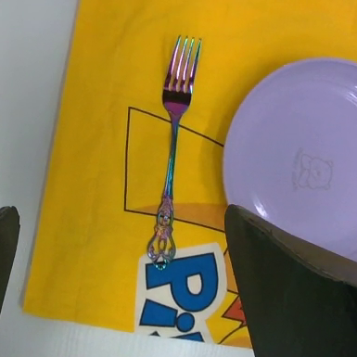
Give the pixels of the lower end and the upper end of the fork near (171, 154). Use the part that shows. (159, 269) and (184, 35)
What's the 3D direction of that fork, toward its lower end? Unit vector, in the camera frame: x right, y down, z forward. (-0.10, 0.99, -0.03)
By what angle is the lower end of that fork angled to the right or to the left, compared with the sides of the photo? left by 6°
